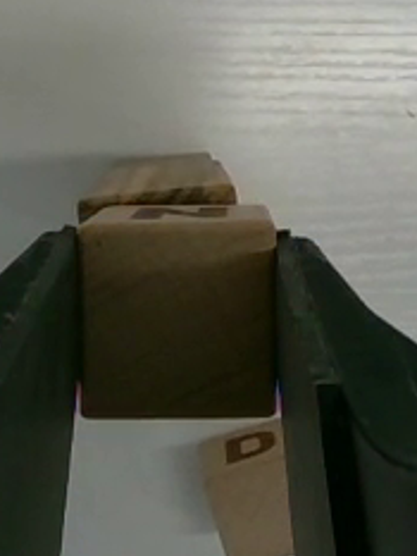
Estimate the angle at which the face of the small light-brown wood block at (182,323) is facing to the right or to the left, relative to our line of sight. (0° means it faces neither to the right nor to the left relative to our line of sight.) 2° left
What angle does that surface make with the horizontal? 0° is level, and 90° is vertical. 3°
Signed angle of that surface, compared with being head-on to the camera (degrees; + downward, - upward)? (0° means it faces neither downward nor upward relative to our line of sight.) 16
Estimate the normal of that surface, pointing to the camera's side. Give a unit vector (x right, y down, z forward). (0.00, 0.23, -0.97)
